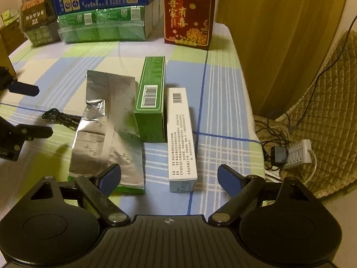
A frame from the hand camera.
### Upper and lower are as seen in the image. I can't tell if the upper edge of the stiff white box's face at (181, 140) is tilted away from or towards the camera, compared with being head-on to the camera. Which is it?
away

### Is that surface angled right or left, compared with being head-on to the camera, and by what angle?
2 deg right

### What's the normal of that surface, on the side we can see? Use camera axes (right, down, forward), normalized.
(0.02, -0.57, -0.82)

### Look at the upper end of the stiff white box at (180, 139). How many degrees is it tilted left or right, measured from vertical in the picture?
4 deg left

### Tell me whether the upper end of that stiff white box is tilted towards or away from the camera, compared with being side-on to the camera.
away

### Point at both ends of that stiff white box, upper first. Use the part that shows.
(176, 87) and (184, 192)

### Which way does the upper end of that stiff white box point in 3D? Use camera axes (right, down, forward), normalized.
(-0.06, -0.82, 0.56)

